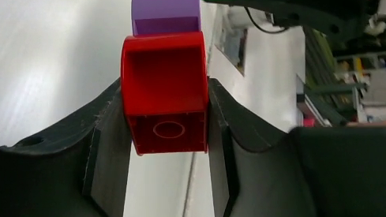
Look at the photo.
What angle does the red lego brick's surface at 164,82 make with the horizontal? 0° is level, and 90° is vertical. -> 55 degrees
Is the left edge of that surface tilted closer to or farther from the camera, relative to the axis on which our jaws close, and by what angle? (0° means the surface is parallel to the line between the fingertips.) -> 0 degrees
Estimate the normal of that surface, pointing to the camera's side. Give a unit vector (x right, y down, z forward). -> [0.04, -0.02, -1.00]
